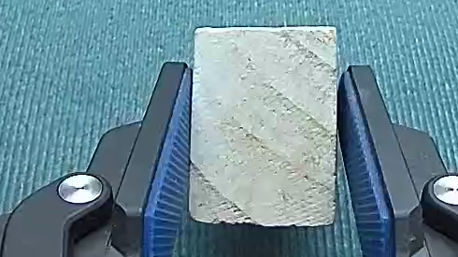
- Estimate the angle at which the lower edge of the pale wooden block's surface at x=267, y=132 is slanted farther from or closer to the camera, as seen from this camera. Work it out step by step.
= Normal (right, down, forward): x=-0.15, y=-0.06, z=-0.99
Result: Closer by 3 deg.
